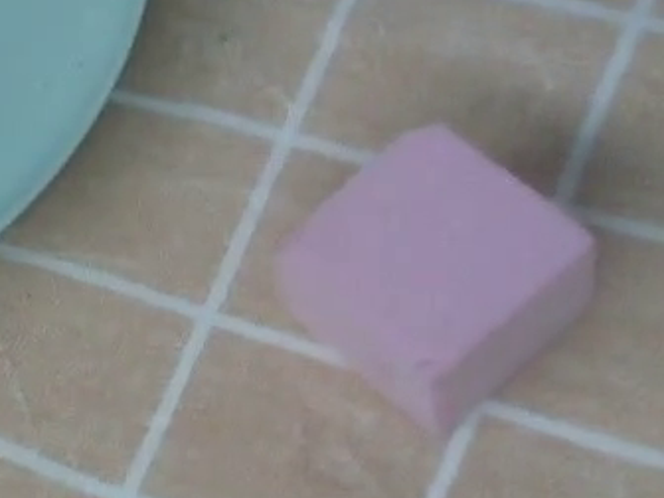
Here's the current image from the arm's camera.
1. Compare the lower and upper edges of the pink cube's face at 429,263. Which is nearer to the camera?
lower
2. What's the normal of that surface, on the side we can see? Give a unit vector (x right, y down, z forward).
x=-0.09, y=-0.36, z=-0.93
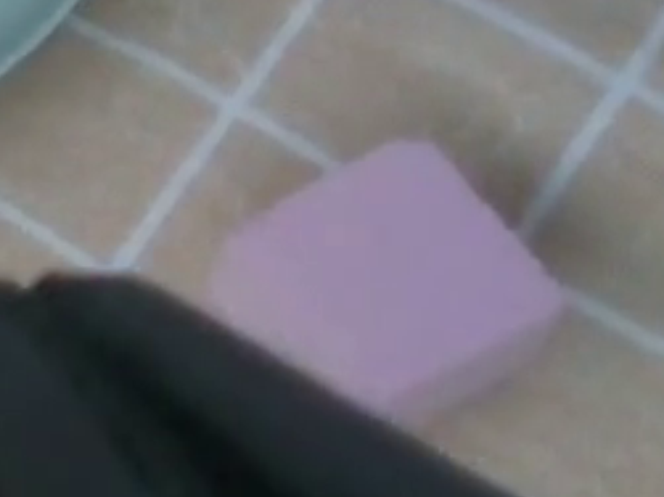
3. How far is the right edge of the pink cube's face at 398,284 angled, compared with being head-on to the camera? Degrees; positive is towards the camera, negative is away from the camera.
-11
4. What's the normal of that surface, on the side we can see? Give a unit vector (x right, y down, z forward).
x=0.16, y=-0.37, z=-0.92
